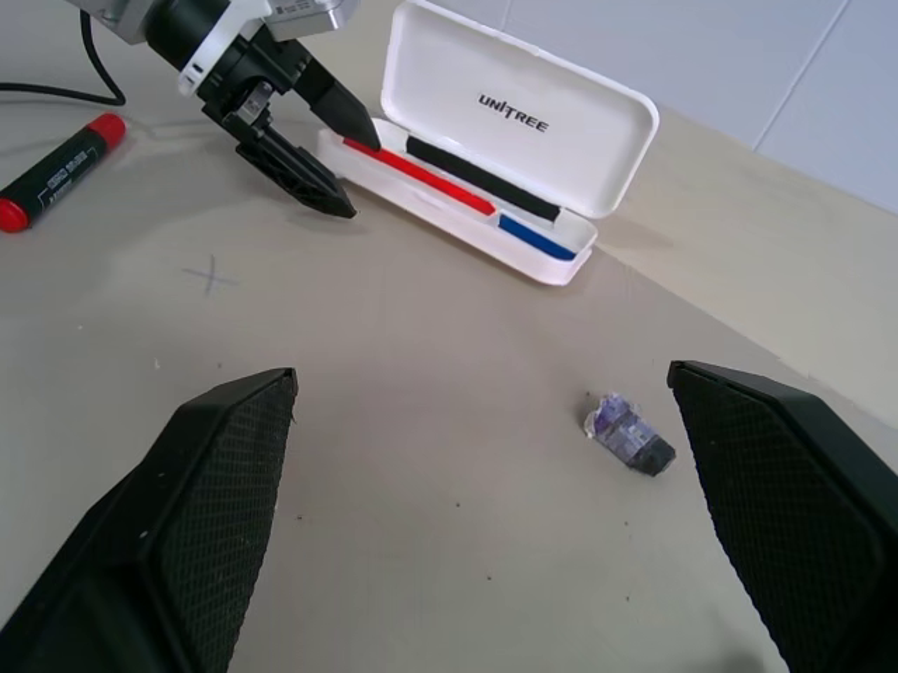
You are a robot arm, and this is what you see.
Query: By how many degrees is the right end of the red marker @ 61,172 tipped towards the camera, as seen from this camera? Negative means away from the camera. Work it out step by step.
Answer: Ends: right 117,116; left 3,230
Axis, left to right (right, down, forward): [-0.01, -0.70, 0.71]
Result: -48
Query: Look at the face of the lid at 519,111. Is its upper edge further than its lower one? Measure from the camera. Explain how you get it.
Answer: Normal (right, down, forward): [-0.39, 0.61, -0.69]
Result: no
